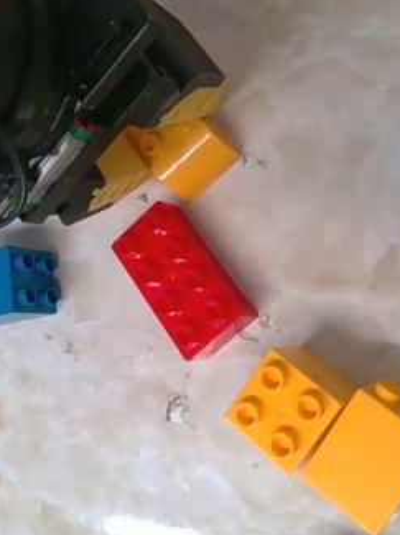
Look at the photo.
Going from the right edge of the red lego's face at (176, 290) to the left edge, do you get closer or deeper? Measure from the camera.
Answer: deeper
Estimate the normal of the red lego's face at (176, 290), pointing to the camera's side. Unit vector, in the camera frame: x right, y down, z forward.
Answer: [-0.42, -0.11, -0.90]
